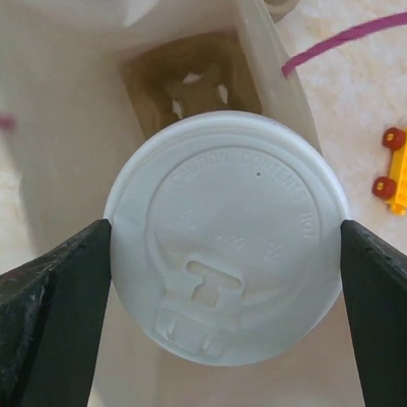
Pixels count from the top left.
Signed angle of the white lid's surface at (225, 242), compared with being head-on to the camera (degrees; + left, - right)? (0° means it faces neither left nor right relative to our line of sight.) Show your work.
Normal (right, down, forward): [-0.09, 0.14, -0.99]
Result: 2
